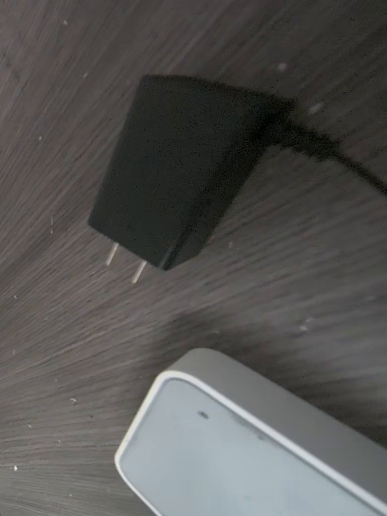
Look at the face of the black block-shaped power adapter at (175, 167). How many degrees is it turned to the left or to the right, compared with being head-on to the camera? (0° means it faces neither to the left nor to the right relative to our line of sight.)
to the left by 25°
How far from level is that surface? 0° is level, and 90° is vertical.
0°
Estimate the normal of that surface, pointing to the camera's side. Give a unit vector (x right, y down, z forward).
[-0.39, 0.22, -0.89]
